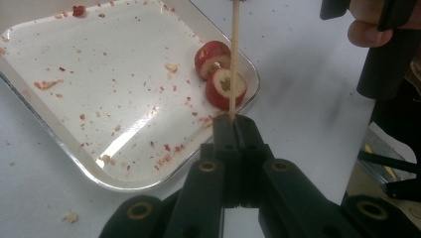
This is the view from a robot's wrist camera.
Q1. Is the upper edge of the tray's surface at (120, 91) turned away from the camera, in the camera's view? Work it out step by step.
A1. Normal (right, down, forward): (0.38, -0.44, -0.82)
Result: Yes

